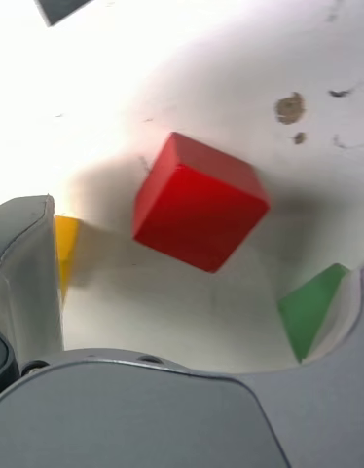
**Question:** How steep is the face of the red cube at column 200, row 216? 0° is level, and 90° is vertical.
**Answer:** 2°

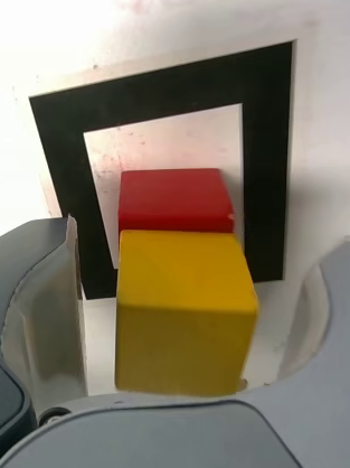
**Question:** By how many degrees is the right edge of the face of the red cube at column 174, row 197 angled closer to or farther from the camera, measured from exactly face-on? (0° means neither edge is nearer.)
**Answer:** Farther by 3°

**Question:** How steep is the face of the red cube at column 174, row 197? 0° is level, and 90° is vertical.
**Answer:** 90°

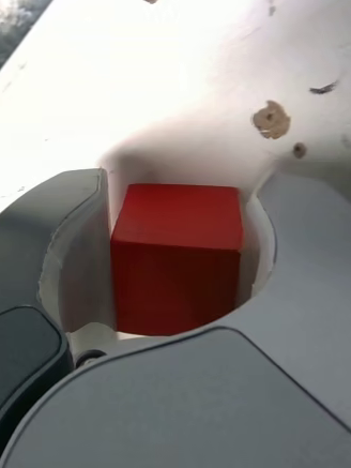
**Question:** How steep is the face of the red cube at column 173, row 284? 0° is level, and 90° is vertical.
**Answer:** 6°

